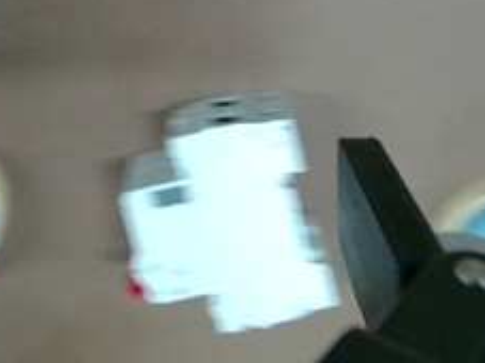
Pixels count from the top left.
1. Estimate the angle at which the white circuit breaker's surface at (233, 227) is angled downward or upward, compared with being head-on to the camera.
Down by 26 degrees.
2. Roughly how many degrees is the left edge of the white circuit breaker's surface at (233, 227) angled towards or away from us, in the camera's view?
Towards by 2 degrees.
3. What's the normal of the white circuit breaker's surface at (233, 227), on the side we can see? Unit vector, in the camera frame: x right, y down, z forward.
(0.05, 0.40, -0.92)
